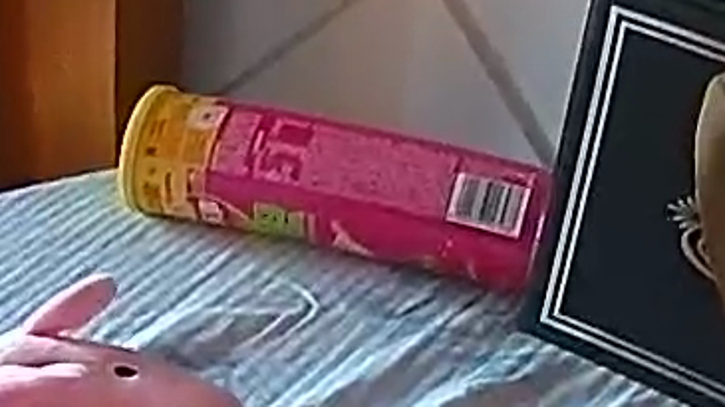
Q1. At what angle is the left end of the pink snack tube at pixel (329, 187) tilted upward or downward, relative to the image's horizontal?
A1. Up by 14 degrees.

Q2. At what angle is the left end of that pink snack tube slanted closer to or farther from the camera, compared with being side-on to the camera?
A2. Farther by 10 degrees.

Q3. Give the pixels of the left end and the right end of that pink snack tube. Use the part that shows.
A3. (120, 142) and (536, 244)

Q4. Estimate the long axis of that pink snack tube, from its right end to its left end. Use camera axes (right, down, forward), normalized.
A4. [-0.96, -0.25, 0.15]

